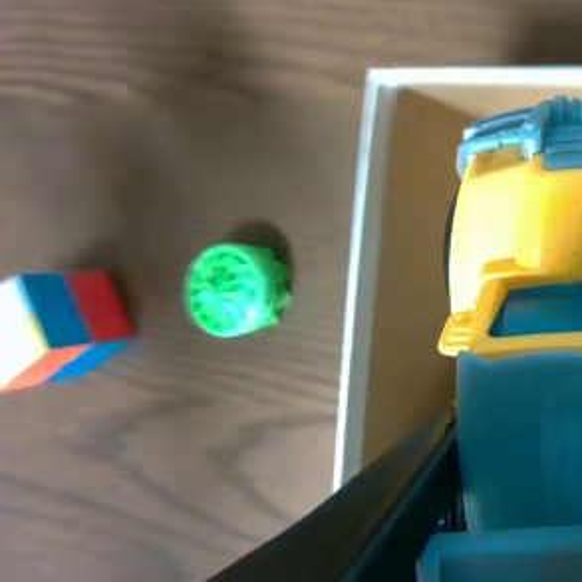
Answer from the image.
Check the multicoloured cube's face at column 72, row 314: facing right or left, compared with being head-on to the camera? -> right
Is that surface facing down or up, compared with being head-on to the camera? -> up
